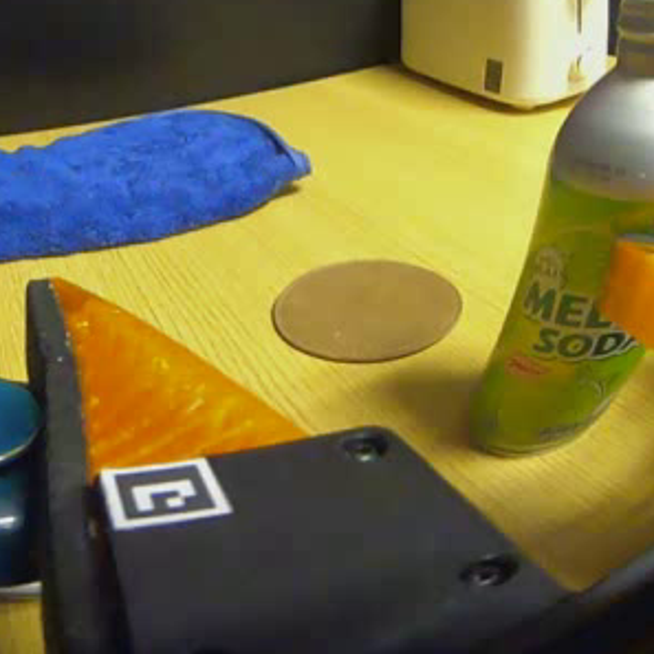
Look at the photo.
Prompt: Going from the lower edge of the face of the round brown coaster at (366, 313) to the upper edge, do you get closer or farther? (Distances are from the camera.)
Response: farther

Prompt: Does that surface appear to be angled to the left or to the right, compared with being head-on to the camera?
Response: right

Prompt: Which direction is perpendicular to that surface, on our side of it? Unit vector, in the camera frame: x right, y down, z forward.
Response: (0.08, -0.76, -0.64)

